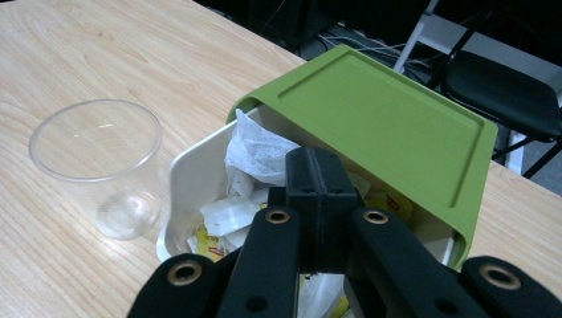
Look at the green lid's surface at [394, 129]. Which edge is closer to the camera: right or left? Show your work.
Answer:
Normal (right, down, forward): [0.23, -0.66, -0.72]
Result: left
